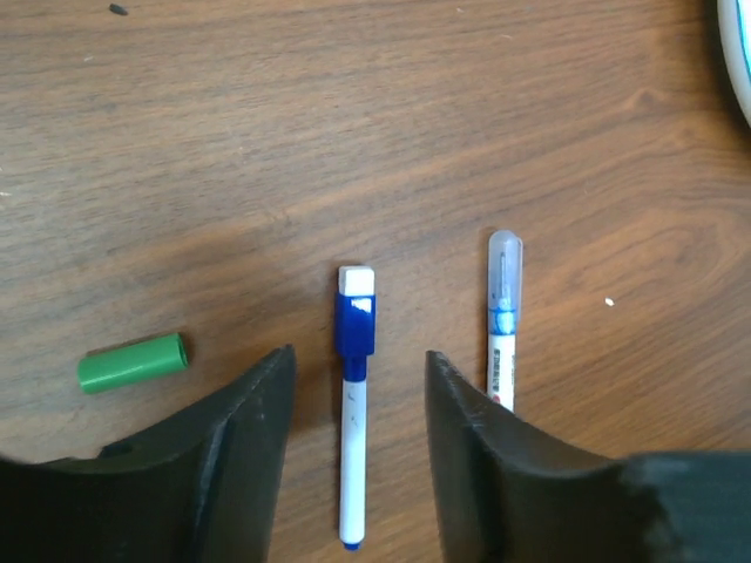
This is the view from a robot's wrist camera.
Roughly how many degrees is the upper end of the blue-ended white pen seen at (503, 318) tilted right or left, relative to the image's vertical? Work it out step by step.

Ends: upper (506, 230); lower (499, 408)
Result: right by 2 degrees

